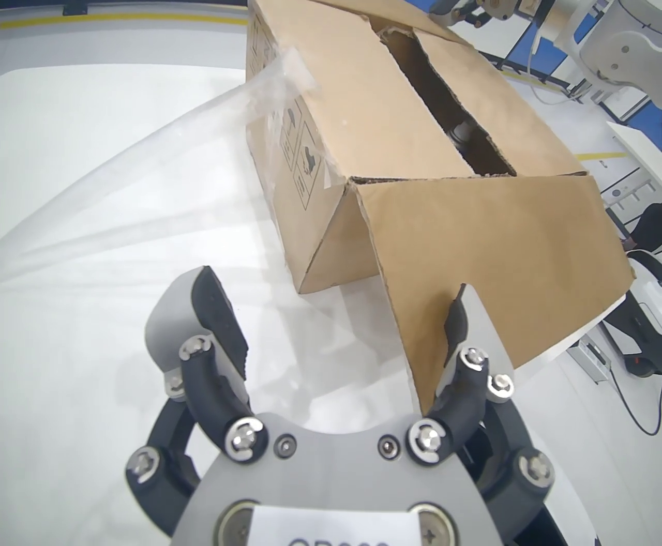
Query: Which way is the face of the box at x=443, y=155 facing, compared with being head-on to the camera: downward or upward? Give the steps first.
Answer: Normal (right, down, forward): (0.32, -0.41, -0.86)
Result: up
